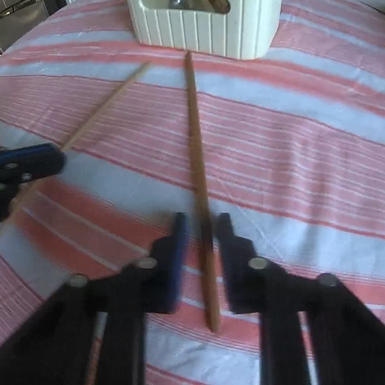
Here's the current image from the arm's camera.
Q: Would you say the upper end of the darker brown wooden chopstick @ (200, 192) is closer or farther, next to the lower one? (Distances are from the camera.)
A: farther
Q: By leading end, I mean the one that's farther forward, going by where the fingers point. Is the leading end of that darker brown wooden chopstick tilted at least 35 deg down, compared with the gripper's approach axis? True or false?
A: false
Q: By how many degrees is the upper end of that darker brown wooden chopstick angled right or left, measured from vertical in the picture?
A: 5 deg left
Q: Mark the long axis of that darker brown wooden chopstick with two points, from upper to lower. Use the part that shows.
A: (187, 51) and (214, 332)
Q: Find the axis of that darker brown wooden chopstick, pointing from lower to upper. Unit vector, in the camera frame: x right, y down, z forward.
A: [-0.07, -0.91, 0.40]
